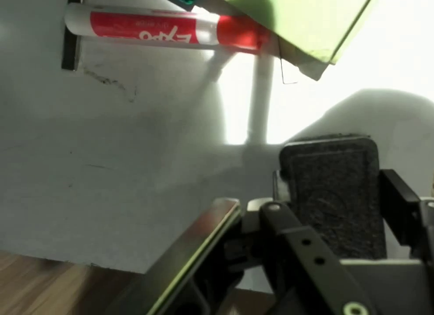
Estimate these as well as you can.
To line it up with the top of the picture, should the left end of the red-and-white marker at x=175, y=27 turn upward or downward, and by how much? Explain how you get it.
Ends: left x=64, y=19; right x=268, y=34
Result: turn it down by 4 deg
